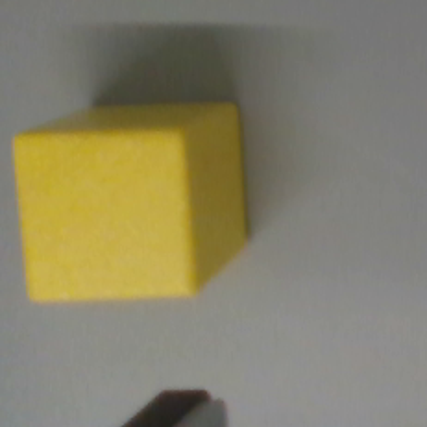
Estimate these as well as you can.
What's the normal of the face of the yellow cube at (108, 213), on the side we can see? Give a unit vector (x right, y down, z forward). (-0.26, 0.23, -0.94)
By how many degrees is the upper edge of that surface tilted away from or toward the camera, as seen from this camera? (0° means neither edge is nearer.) Toward the camera by 14 degrees.
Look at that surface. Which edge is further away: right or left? The left edge.
